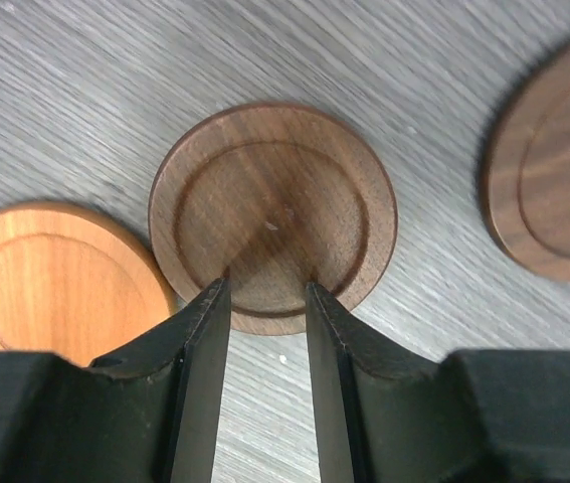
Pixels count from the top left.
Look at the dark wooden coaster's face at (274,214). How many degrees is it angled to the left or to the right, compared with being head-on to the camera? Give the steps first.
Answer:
Normal (right, down, forward): [0.01, 0.43, -0.90]
Result: 1 degree left
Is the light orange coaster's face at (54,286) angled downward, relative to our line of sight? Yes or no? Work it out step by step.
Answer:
Normal (right, down, forward): [-0.01, 0.42, -0.91]
Result: yes
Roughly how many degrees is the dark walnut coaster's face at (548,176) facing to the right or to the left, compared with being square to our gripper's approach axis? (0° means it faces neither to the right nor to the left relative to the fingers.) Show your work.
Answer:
Normal (right, down, forward): [0.03, 0.38, -0.92]
Fingers: [-0.02, -0.77, 0.64]
Result: 0 degrees
